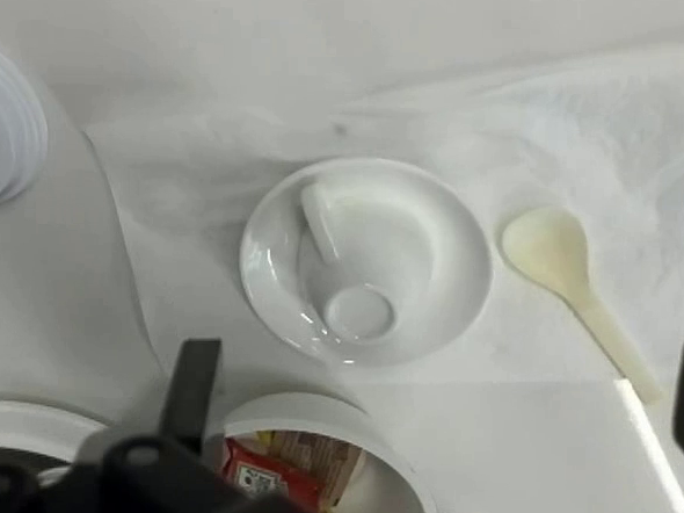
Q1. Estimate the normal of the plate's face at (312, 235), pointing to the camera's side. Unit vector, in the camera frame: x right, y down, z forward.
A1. [-0.06, 0.53, -0.85]

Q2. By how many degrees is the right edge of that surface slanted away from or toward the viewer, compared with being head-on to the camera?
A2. toward the viewer by 6°

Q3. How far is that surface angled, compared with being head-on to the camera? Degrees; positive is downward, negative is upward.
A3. 30

